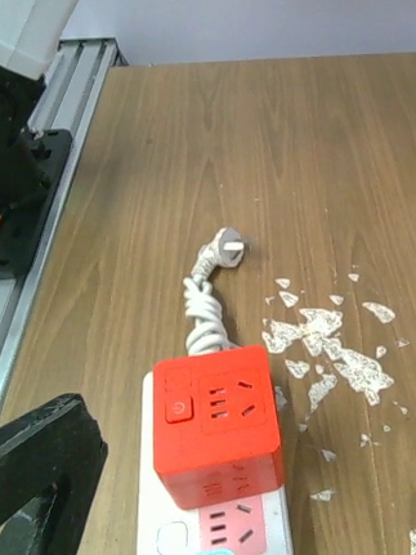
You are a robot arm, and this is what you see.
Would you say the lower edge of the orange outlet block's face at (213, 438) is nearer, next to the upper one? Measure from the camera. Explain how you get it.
Normal (right, down, forward): (-0.13, -0.61, -0.78)
Result: Yes.
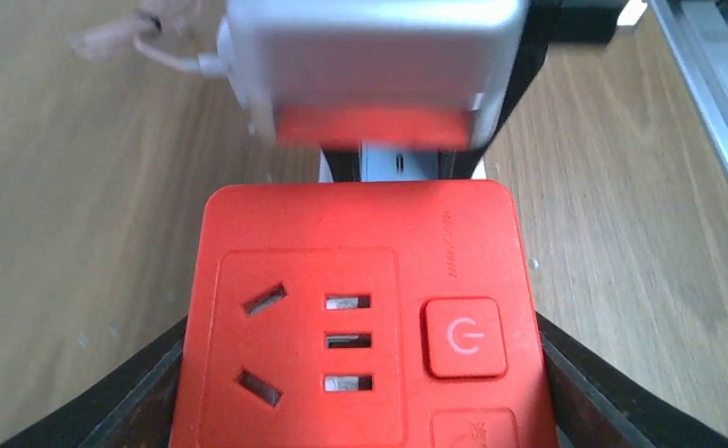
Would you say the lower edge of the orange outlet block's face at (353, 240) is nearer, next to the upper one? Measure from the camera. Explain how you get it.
Normal (right, down, forward): (0.03, -0.38, -0.92)
Result: Yes.
